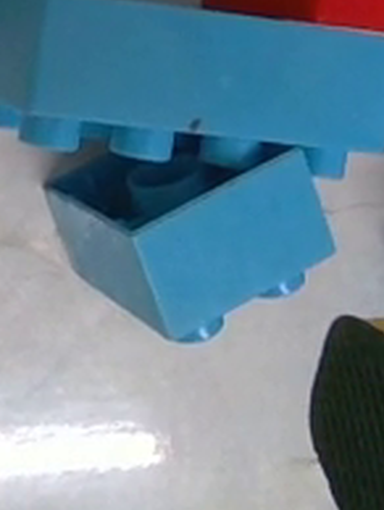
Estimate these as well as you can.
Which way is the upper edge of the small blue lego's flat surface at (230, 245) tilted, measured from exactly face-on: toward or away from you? toward me
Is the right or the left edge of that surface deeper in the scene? the right edge
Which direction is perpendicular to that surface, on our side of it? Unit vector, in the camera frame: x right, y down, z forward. (0.52, 0.27, -0.81)
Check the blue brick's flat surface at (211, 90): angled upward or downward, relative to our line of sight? downward
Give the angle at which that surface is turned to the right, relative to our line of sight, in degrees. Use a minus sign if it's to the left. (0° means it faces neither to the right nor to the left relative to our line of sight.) 33
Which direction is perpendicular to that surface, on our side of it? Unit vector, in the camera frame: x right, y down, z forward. (0.51, 0.28, -0.81)
